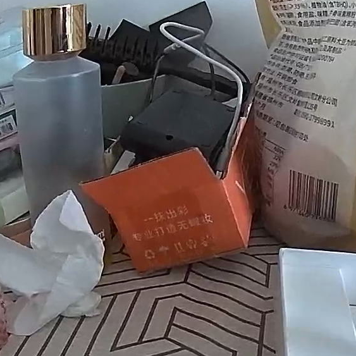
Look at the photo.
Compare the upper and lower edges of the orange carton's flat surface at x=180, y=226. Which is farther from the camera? Lower.
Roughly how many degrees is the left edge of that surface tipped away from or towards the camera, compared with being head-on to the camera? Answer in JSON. {"direction": "away", "degrees": 10}
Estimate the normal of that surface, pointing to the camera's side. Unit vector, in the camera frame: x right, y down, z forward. x=-0.16, y=0.40, z=-0.90
